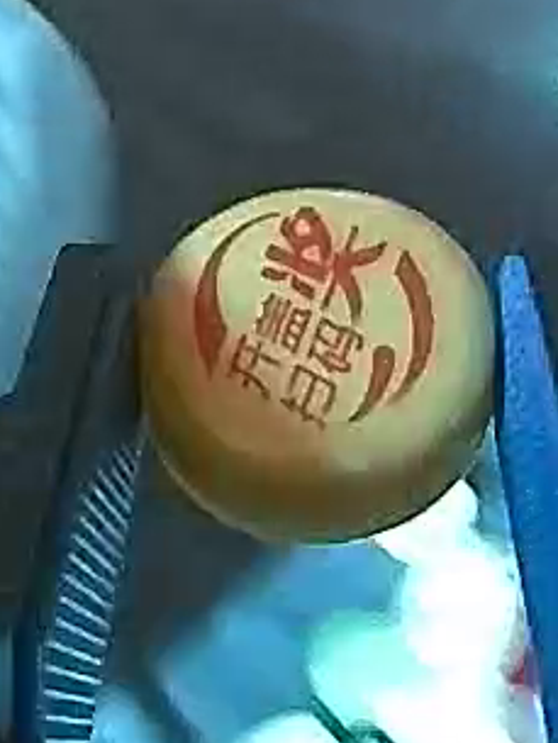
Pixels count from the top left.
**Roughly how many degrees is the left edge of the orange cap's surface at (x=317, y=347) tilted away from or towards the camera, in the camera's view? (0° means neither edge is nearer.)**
towards the camera by 1 degree

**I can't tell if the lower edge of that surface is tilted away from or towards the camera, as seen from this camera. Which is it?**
towards the camera

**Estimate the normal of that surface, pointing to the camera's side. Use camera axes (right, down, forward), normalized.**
[0.00, -0.47, -0.88]

